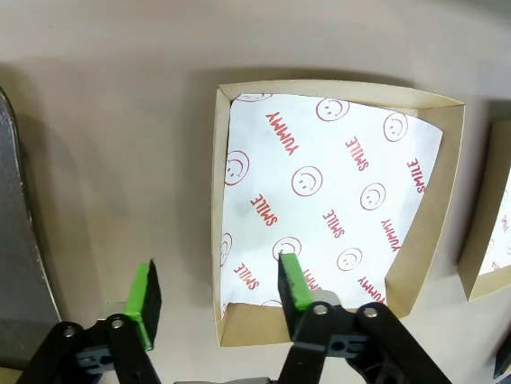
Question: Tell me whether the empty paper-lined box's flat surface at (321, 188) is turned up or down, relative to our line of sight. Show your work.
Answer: Normal (right, down, forward): x=0.17, y=0.38, z=-0.91
Result: down

